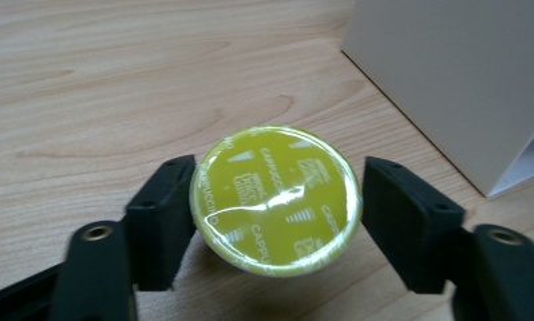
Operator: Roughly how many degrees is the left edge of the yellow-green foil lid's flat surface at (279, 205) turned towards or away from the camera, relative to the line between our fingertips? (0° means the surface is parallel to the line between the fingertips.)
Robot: 0°
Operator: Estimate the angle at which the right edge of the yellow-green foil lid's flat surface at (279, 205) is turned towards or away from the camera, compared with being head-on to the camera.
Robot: 6° away from the camera
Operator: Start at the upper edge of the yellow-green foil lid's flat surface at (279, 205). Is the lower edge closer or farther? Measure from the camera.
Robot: closer
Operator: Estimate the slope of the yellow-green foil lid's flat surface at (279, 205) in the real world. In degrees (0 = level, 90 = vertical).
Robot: 7°
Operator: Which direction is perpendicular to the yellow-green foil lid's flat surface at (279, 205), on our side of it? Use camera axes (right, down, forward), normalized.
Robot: x=0.06, y=-0.50, z=-0.86
